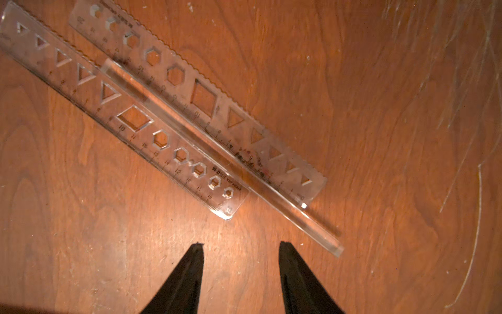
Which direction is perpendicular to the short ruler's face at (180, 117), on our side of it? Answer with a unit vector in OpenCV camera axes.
x=0.06, y=0.12, z=-0.99

